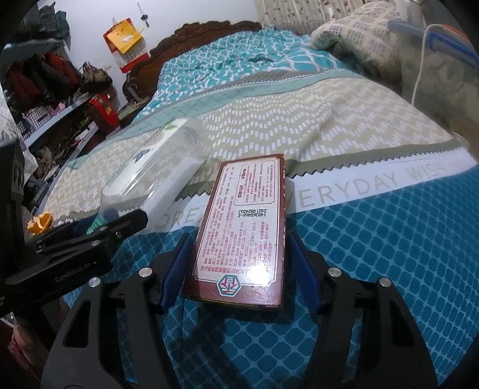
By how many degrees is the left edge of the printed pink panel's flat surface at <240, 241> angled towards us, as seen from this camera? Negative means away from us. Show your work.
Normal (right, down, forward): x=-0.28, y=-0.65, z=-0.71
Result: -18
